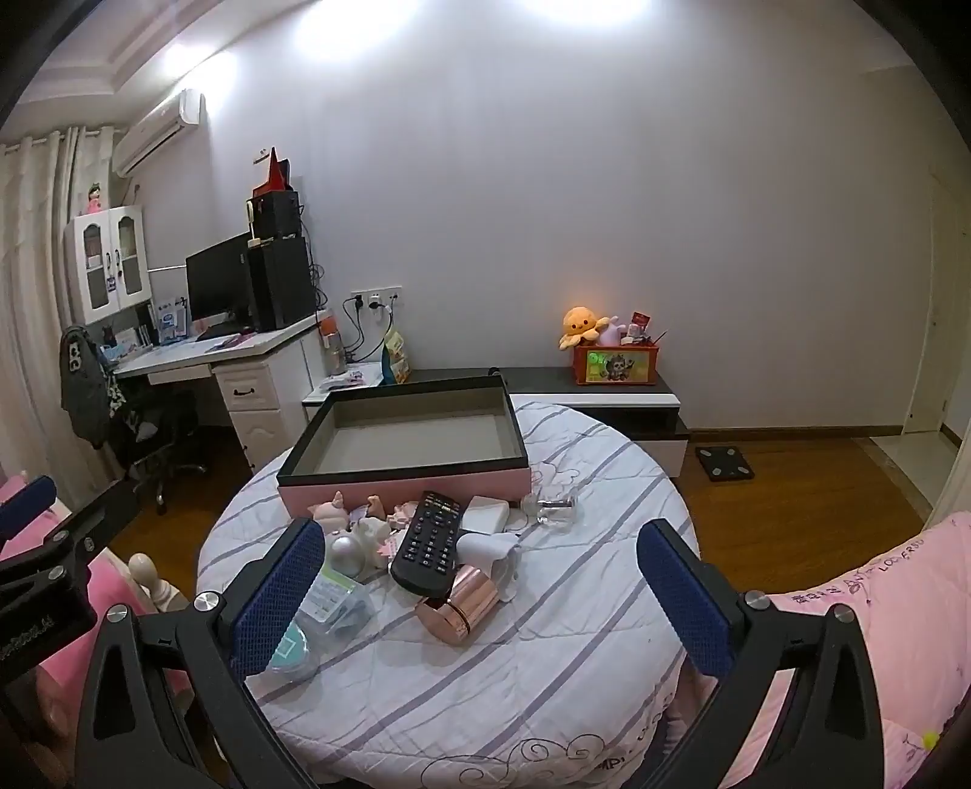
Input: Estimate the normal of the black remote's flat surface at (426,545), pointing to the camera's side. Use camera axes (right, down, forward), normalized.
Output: x=0.35, y=-0.92, z=-0.19
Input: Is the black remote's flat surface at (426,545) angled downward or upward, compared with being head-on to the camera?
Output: up
